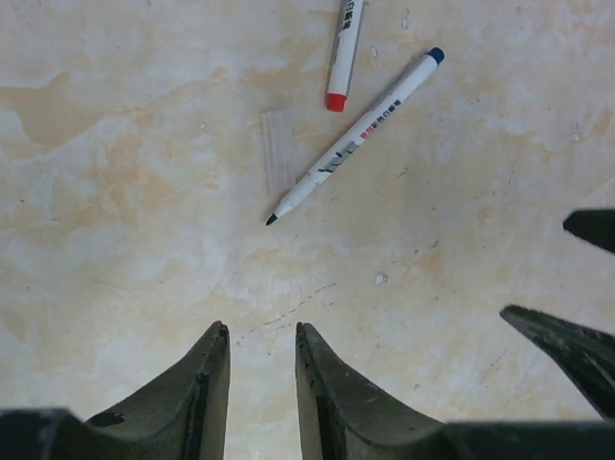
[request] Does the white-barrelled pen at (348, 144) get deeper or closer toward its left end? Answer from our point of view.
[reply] Closer.
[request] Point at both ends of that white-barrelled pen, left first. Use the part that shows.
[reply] (267, 224) and (442, 50)
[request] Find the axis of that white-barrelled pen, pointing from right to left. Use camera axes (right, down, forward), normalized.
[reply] (-0.70, 0.70, -0.16)
